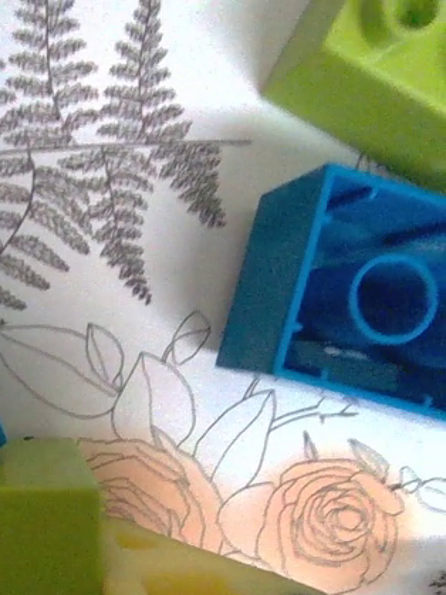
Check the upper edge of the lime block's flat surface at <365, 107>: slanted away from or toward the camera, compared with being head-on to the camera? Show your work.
Normal (right, down, forward): (-0.43, 0.87, -0.24)
Result: Toward
